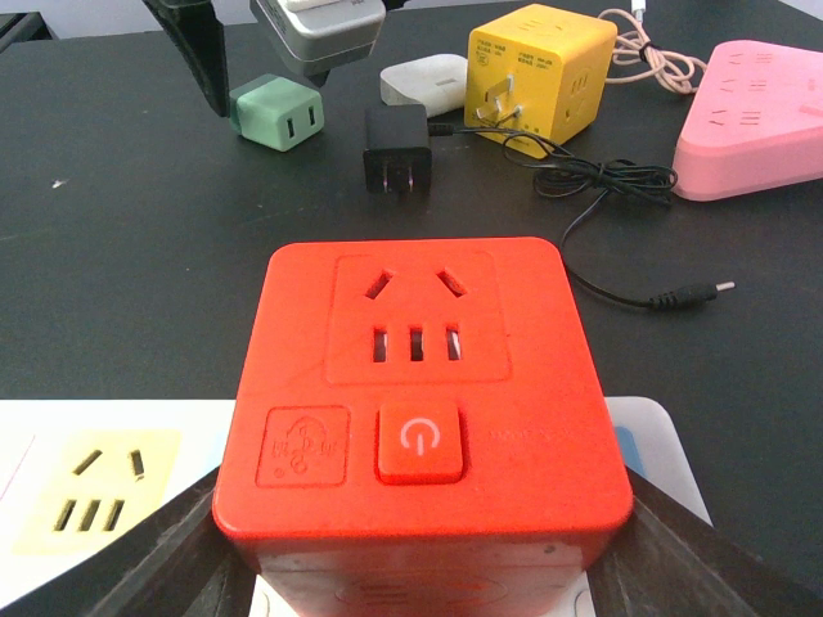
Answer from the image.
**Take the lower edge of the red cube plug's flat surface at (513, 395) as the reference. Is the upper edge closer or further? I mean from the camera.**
further

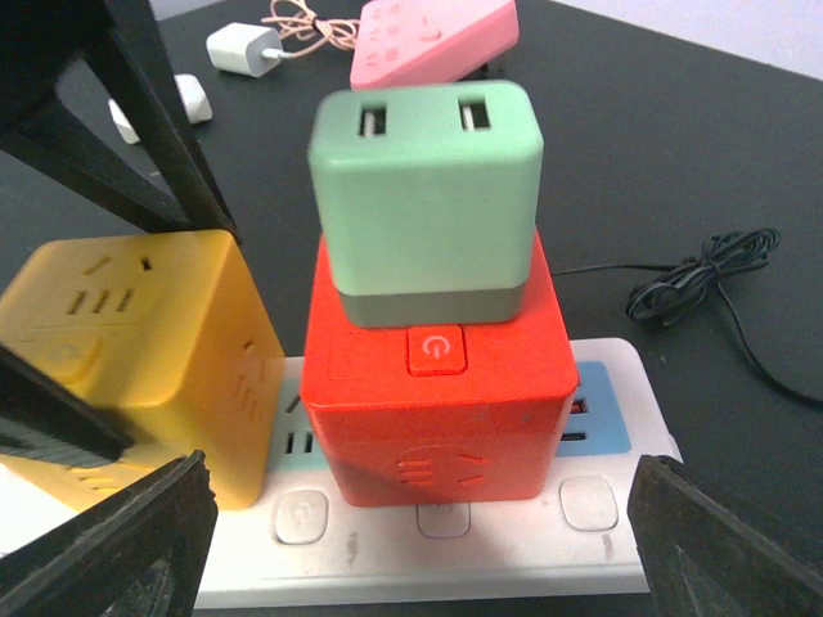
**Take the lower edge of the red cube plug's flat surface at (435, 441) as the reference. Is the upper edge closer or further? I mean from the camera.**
closer

